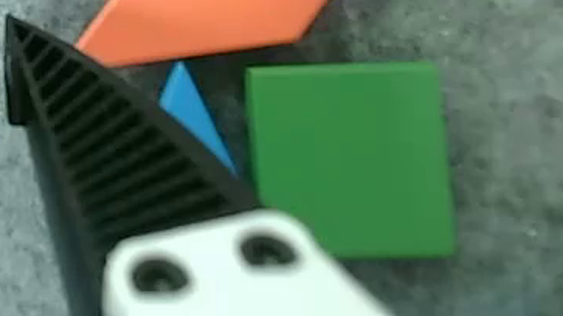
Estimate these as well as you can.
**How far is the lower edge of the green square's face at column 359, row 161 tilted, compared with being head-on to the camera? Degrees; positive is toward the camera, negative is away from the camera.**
-6

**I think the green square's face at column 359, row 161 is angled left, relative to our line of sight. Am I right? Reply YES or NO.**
NO

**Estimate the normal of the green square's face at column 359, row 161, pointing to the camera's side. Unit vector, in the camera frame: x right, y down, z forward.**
[0.23, 0.10, -0.97]

